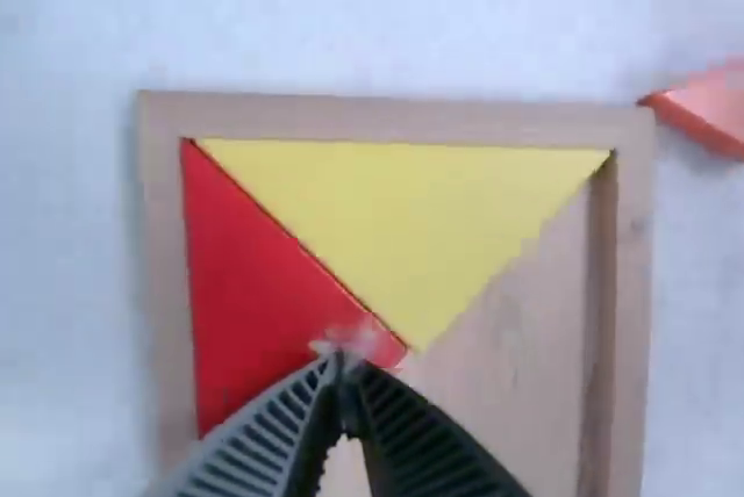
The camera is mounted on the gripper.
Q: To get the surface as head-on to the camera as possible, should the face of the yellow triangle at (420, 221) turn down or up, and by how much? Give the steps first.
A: Normal (right, down, forward): x=0.12, y=0.10, z=-0.99
Result: Turn it 3 degrees up.
